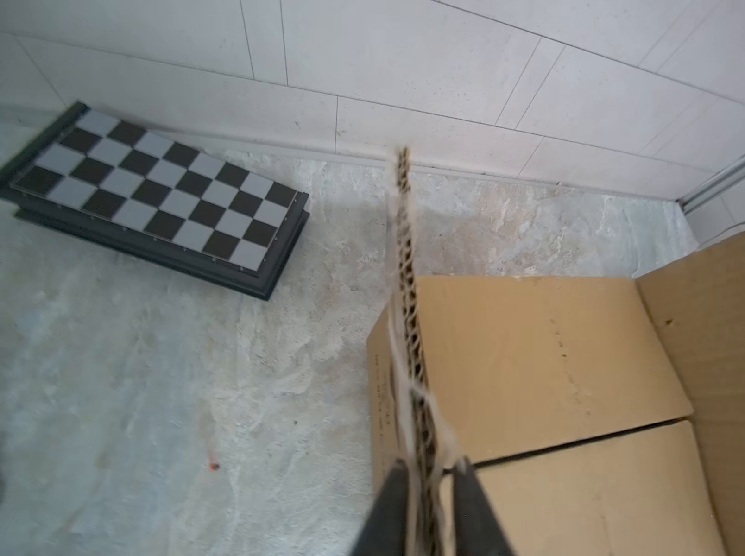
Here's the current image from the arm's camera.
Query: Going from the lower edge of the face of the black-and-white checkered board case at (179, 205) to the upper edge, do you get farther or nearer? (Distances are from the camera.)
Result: Farther.
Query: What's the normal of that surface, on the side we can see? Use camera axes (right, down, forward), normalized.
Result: (0.14, -0.43, -0.89)
